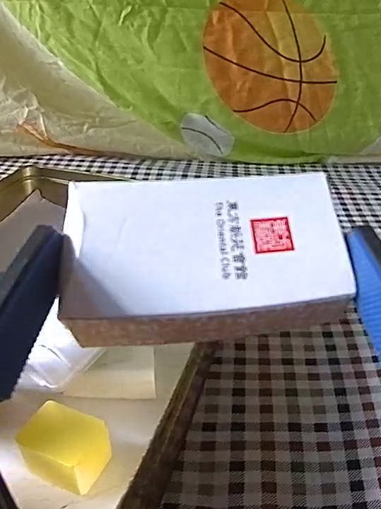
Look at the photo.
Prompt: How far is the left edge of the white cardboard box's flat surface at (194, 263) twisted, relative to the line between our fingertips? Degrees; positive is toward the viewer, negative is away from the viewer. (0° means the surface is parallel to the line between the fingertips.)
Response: 0

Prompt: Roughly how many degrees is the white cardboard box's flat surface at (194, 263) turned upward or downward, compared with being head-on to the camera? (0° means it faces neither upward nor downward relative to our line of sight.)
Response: 26 deg up.

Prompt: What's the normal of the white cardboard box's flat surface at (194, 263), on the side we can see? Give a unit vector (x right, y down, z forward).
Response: (-0.01, -0.45, -0.89)

